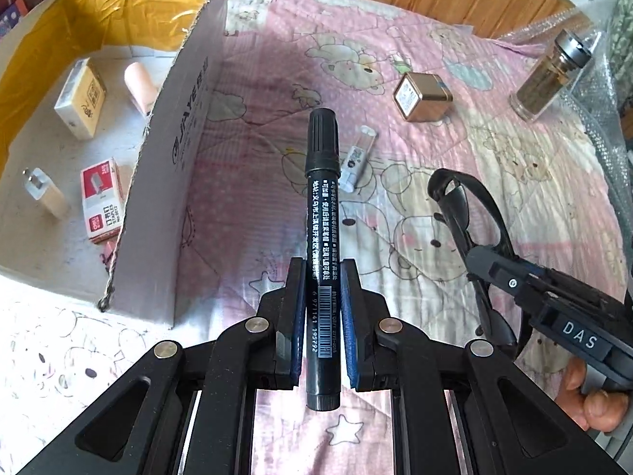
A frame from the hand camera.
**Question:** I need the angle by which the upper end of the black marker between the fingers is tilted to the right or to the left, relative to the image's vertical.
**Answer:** 1 degree left

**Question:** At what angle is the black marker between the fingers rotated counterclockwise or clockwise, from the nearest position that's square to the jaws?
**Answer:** 1 degree CCW

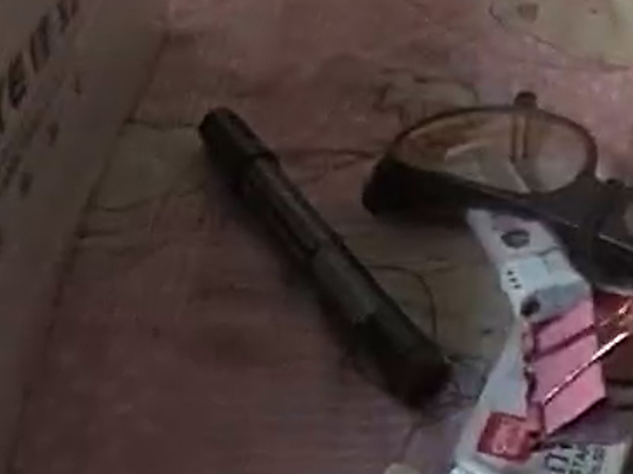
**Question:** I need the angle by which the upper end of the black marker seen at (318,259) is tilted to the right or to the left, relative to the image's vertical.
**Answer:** 38 degrees left

